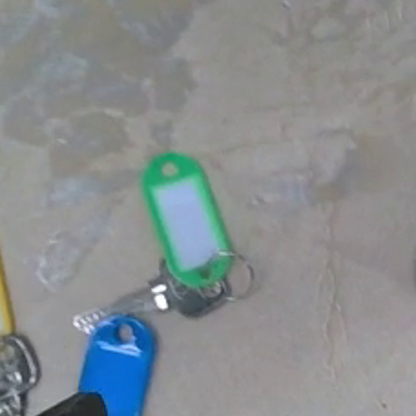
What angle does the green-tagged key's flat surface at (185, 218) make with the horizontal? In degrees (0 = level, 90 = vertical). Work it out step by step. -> Normal (right, down, forward): (-0.04, -0.22, -0.97)
Up: (-0.01, -0.19, -0.98)
Result: 3 deg
